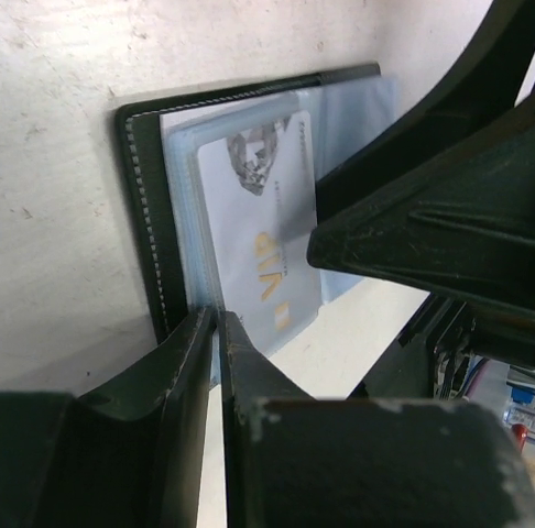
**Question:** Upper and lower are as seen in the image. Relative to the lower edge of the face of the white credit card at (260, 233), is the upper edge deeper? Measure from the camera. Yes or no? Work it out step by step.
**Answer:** Normal (right, down, forward): x=0.76, y=0.17, z=-0.62
Result: no

